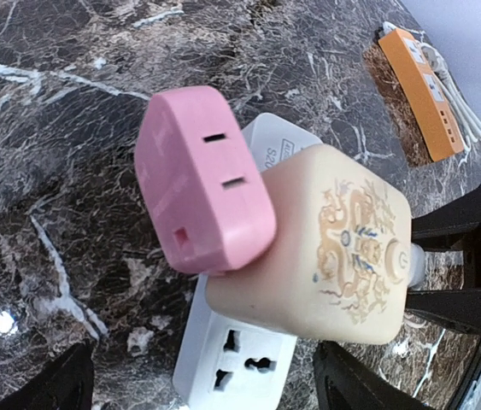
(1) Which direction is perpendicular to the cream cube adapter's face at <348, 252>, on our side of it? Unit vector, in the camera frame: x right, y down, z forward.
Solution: (0.42, -0.20, -0.88)
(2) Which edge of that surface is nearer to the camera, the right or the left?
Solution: the left edge
